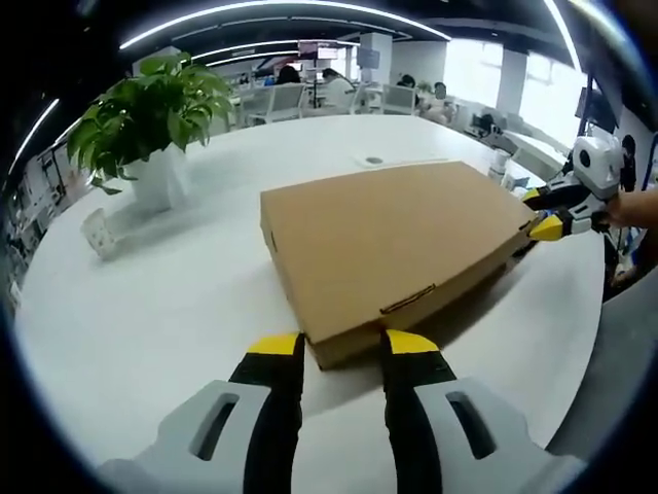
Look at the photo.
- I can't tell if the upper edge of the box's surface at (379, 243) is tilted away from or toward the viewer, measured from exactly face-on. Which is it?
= Away.
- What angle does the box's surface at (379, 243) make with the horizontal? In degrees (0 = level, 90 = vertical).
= 0°.
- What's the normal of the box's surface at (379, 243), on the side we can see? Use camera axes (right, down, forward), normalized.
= x=-0.02, y=-0.70, z=-0.71
